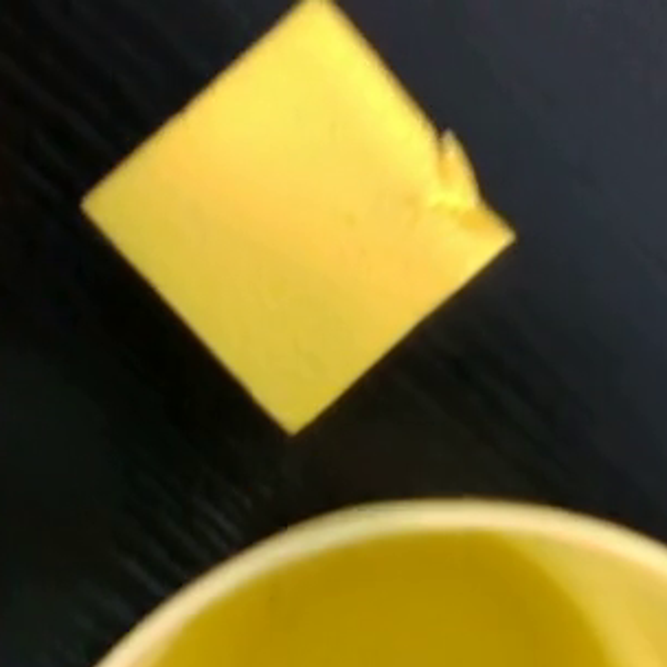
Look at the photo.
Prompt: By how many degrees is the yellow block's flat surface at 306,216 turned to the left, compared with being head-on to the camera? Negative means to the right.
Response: -1

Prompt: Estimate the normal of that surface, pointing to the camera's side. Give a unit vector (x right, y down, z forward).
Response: [0.04, 0.00, -1.00]

